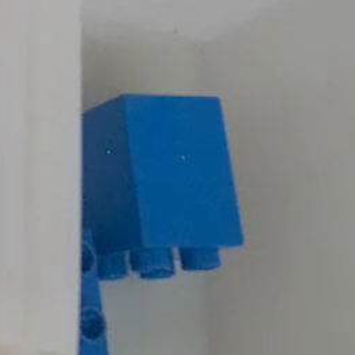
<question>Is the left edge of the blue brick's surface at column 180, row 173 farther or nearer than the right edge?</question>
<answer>Nearer.</answer>
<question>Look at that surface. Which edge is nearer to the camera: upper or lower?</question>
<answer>Lower.</answer>
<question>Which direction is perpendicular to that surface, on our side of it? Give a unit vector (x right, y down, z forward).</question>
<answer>x=0.63, y=-0.24, z=-0.74</answer>
